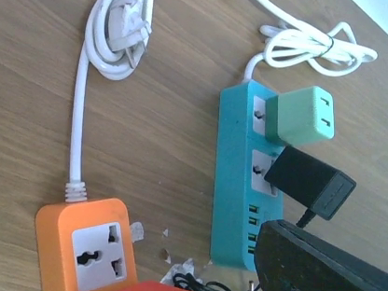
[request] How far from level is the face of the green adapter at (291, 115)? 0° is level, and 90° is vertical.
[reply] 90°
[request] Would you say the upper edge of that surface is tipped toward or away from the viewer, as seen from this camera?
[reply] Away
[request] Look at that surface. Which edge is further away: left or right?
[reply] Left
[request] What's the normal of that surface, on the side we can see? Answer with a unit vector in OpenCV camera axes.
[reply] x=-0.69, y=-0.27, z=-0.67
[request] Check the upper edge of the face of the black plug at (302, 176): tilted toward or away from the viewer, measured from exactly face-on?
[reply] Away
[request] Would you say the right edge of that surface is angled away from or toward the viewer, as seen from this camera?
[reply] Toward
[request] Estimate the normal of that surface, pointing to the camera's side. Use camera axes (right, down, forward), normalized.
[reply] x=-0.72, y=-0.38, z=-0.59
